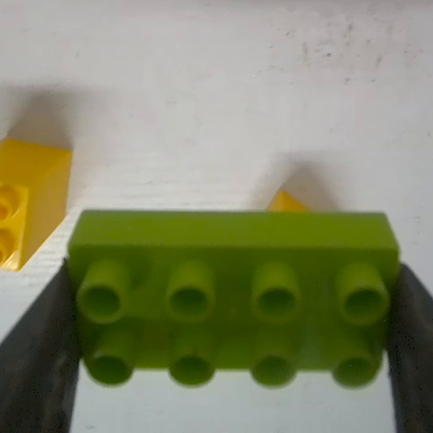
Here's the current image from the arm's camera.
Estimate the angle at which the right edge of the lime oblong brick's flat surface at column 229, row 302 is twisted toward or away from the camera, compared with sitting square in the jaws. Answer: 1 degree toward.
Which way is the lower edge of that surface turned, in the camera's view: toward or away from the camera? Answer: Away.
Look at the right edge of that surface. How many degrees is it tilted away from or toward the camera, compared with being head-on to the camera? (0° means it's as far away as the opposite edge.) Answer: 2 degrees toward.
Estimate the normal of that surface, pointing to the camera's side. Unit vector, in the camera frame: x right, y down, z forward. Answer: x=-0.05, y=0.57, z=-0.82
